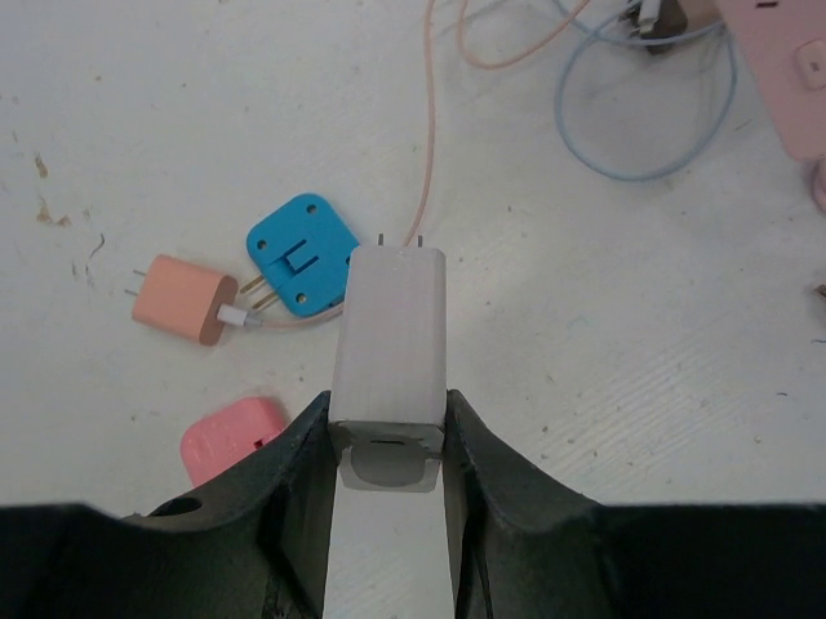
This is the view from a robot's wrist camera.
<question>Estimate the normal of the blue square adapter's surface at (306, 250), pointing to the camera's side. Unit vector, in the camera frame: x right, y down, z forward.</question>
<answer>(-0.03, -0.14, -0.99)</answer>
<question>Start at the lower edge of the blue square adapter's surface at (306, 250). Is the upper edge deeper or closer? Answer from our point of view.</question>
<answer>deeper</answer>
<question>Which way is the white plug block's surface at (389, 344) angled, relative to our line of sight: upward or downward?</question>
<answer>up</answer>
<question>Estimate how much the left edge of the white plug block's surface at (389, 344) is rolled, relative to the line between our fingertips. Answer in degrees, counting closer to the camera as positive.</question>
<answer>0</answer>
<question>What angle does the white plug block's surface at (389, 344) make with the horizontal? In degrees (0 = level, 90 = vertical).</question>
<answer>20 degrees</answer>
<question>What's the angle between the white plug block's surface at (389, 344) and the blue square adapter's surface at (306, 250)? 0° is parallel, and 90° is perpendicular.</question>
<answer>21 degrees</answer>
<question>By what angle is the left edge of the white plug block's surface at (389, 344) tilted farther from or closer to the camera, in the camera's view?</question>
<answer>farther by 3 degrees</answer>
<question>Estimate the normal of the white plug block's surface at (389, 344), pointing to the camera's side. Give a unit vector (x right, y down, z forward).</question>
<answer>(0.00, -0.48, -0.88)</answer>
